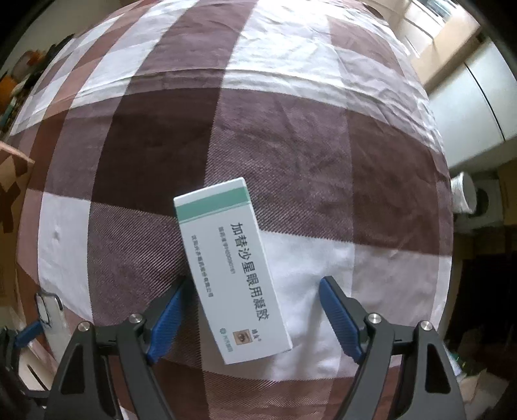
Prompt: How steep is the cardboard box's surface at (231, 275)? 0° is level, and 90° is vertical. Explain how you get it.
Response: Normal (right, down, forward): x=0.04, y=-0.20, z=-0.98
Up: x=0.01, y=-0.16, z=-0.99
Result: 3°

